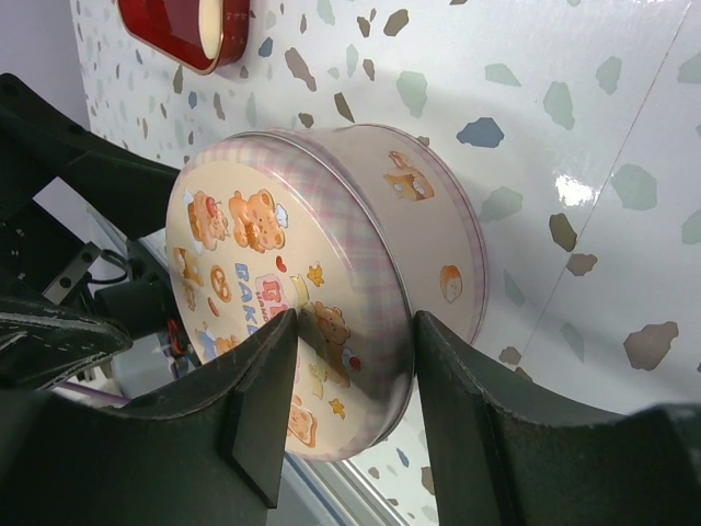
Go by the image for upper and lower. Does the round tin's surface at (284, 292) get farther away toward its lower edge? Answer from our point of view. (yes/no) Yes.
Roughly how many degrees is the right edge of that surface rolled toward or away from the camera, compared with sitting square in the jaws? 39° toward.
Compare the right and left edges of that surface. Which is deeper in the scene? Left.
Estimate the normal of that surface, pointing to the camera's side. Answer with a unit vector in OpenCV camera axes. [-0.65, 0.29, -0.71]
